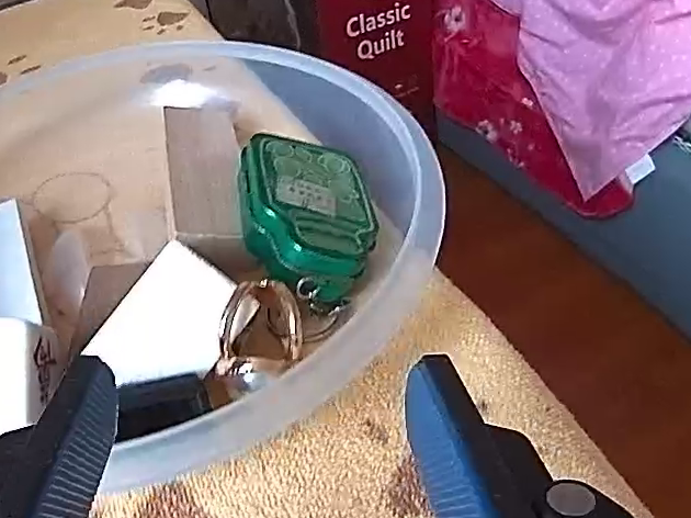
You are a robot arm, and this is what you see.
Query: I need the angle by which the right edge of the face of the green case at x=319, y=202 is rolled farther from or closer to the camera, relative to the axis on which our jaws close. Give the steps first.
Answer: Normal (right, down, forward): (0.38, -0.73, -0.57)
Line between the fingertips: (0.99, 0.00, 0.12)
Result: Farther from the camera by 18°.
